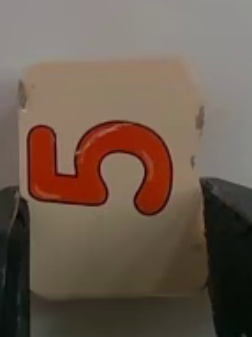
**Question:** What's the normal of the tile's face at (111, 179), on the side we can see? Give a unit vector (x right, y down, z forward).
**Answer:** (0.08, -0.21, -0.98)

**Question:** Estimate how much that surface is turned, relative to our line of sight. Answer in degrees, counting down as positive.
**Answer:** -11

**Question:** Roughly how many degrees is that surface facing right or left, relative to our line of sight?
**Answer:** Right by 3°

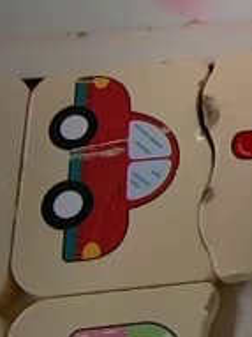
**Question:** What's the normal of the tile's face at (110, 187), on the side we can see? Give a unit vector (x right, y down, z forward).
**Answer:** (-0.22, -0.39, -0.89)

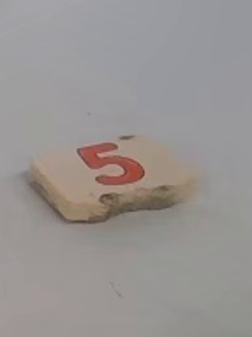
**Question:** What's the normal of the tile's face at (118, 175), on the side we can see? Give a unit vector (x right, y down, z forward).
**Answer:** (0.14, -0.87, -0.47)

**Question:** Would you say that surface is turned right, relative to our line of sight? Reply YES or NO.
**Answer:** YES

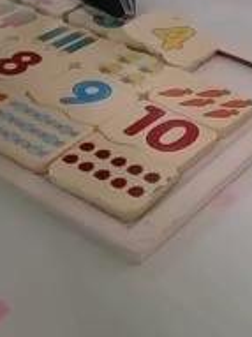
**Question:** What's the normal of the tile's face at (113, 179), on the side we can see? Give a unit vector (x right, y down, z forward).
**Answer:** (0.01, -0.78, -0.62)

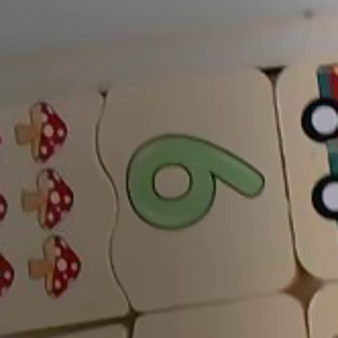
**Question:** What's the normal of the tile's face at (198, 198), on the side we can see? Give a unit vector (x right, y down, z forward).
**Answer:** (-0.36, -0.27, -0.89)

